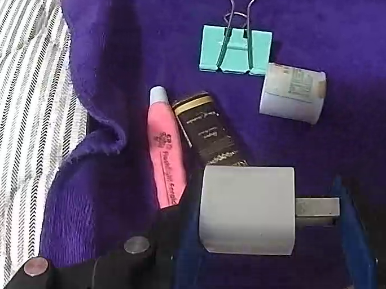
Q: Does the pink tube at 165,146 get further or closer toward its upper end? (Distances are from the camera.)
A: further
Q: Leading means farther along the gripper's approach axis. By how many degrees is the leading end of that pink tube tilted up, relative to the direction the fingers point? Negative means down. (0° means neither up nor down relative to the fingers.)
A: 42
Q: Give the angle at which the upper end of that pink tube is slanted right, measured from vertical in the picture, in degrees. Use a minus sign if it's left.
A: -8
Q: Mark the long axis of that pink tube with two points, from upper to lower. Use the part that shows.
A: 158,86 and 174,206
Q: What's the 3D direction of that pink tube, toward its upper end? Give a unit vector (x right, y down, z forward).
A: [-0.16, -0.89, 0.43]
